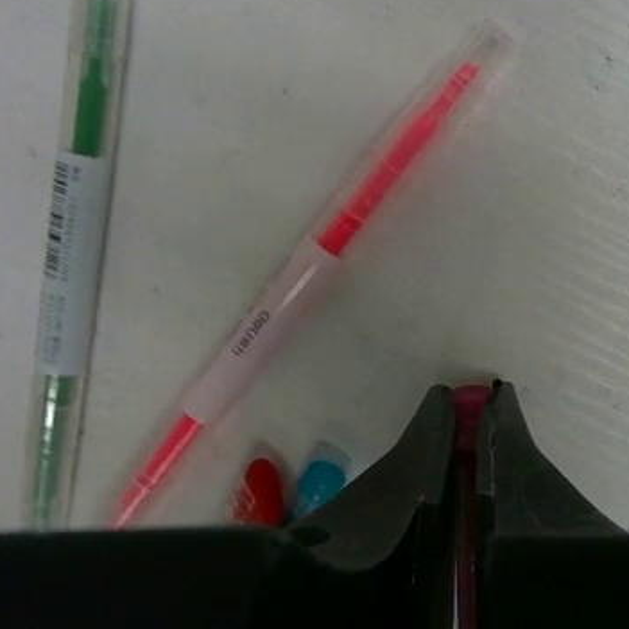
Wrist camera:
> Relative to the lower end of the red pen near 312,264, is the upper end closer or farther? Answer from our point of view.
closer
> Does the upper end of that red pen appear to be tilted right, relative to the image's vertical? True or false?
true
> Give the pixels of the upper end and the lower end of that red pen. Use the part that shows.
496,27 and 113,524
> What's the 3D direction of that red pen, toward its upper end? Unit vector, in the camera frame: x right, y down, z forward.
x=0.56, y=-0.74, z=-0.38
